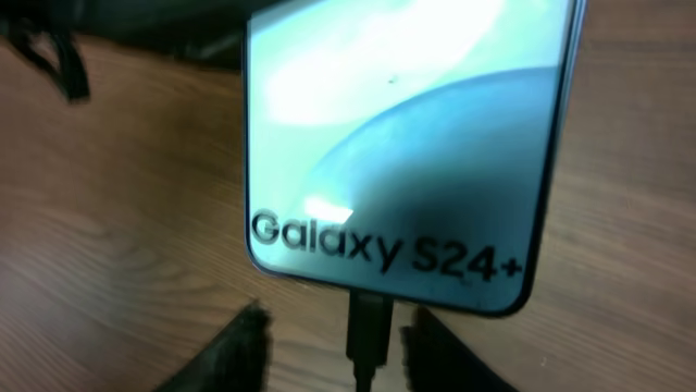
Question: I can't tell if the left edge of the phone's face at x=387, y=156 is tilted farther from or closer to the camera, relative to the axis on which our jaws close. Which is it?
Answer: farther

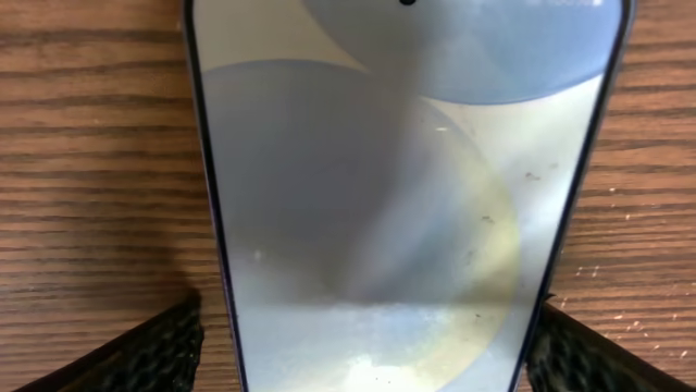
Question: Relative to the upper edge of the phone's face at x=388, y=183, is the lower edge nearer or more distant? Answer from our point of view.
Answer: more distant

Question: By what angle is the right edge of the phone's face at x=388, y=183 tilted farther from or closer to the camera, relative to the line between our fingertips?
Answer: 1 deg farther

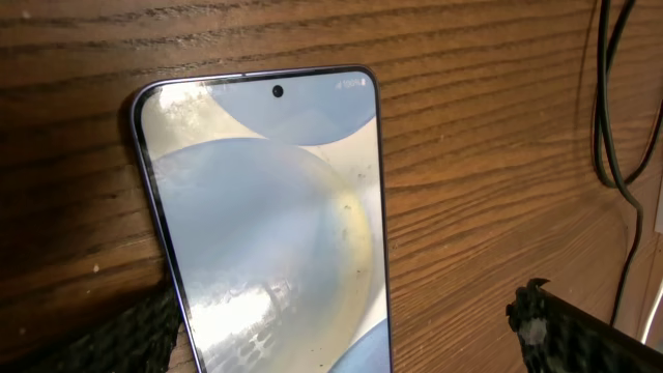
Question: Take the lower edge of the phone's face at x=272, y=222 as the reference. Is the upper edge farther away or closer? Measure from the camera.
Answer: closer

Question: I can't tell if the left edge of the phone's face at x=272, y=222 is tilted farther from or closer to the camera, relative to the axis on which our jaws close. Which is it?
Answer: closer

